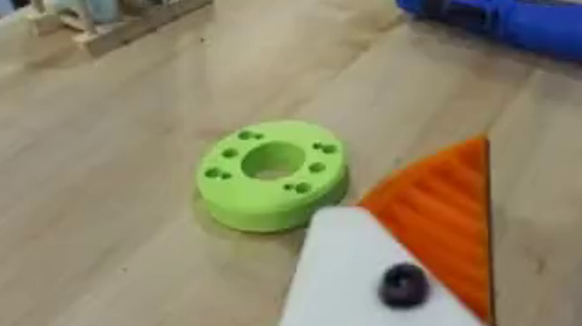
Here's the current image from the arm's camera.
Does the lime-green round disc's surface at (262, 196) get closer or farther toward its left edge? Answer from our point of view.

Farther.

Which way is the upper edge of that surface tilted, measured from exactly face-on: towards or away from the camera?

Away.

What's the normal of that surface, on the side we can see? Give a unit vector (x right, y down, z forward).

[-0.15, -0.77, -0.62]

